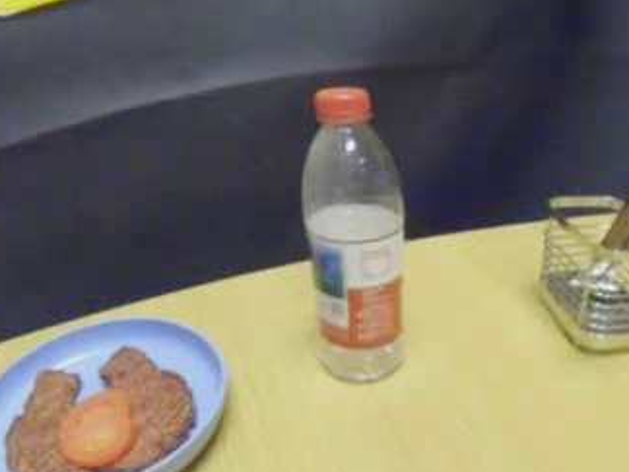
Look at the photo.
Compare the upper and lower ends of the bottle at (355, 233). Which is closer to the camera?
Upper.
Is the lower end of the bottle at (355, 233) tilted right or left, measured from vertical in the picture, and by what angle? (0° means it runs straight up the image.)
5 deg right.
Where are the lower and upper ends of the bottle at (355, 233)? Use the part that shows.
(364, 381) and (337, 87)
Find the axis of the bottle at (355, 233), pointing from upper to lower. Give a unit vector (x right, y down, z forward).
(0.08, 0.95, 0.31)
